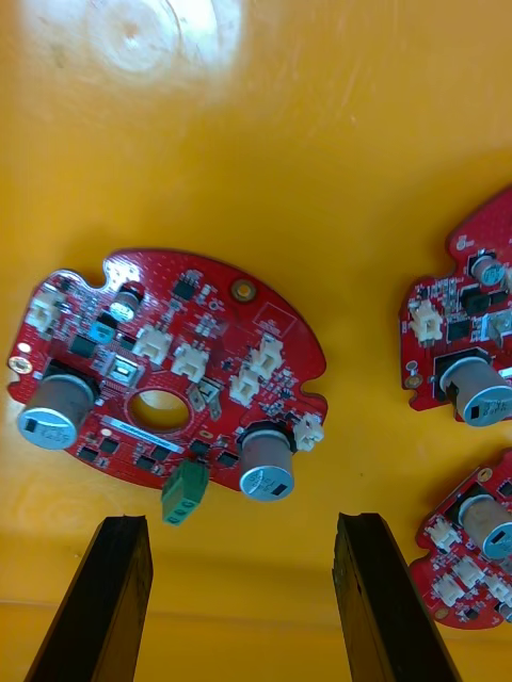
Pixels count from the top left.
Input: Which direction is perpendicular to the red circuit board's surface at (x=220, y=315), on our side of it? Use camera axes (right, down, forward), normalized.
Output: x=0.01, y=0.57, z=-0.82
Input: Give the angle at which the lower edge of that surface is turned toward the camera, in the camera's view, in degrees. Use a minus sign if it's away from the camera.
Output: -31
